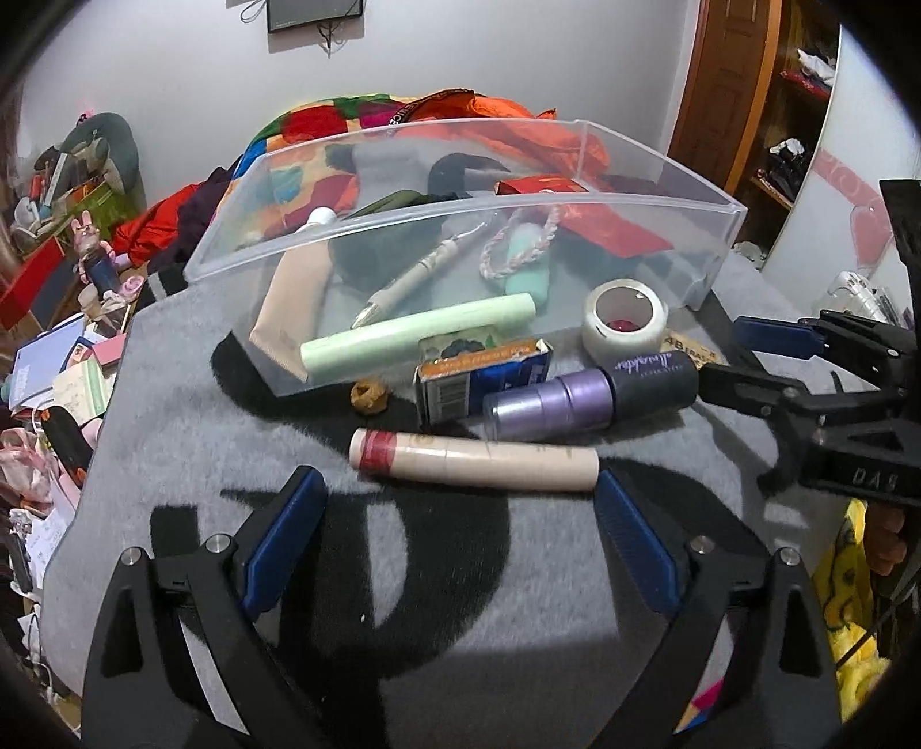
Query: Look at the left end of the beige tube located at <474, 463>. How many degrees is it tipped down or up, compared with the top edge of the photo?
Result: 5 degrees up
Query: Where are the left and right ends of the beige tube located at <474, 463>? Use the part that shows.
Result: <349, 448> and <598, 471>
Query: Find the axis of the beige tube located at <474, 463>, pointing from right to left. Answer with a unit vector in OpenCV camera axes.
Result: (-1.00, -0.09, 0.03)
